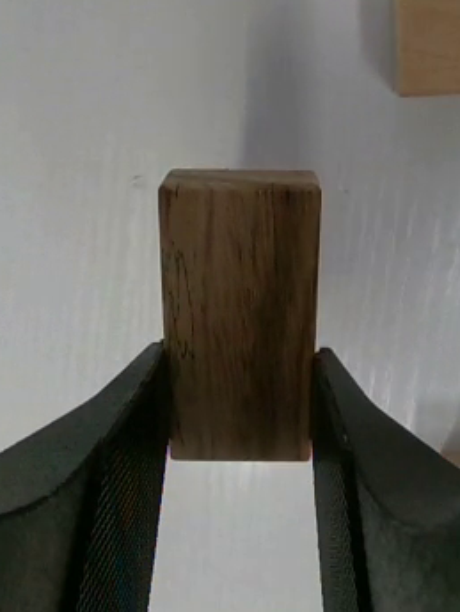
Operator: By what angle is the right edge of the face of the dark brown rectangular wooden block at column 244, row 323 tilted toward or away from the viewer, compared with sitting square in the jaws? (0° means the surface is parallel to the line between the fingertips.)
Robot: 0 degrees
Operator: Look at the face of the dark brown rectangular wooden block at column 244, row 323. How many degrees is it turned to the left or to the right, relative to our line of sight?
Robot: to the left by 2 degrees
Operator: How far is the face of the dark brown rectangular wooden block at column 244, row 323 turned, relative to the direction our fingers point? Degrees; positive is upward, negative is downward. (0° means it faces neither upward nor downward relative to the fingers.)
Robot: 30
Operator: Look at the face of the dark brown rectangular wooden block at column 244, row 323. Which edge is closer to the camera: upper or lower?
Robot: the upper edge
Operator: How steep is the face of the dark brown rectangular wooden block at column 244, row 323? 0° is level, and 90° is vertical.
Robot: 8 degrees
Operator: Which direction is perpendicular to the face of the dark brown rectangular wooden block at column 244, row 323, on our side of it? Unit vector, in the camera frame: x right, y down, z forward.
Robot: x=-0.06, y=0.38, z=-0.92
